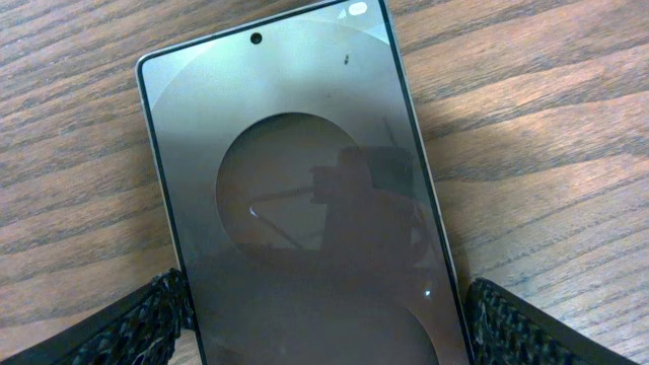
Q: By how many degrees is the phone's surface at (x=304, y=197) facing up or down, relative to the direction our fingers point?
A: Up by 28°.
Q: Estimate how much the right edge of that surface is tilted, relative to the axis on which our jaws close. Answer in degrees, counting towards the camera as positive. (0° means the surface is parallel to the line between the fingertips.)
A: 3
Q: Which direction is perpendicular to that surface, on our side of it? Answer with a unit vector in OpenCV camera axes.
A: [-0.06, -0.03, -1.00]
